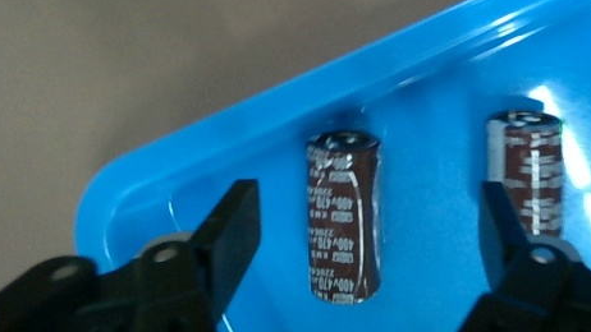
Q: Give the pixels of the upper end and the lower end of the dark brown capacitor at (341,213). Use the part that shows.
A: (337,132) and (344,304)
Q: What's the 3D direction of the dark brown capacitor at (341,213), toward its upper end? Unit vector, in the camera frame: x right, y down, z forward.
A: x=-0.07, y=-0.92, z=-0.38
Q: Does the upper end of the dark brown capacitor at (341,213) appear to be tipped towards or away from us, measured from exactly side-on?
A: towards us
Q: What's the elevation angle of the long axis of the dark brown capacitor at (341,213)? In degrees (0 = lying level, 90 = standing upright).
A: 3°
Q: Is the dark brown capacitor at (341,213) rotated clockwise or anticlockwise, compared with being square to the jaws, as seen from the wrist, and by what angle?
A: 0°
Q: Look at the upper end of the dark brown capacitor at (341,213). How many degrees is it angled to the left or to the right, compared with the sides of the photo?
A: to the left by 2°
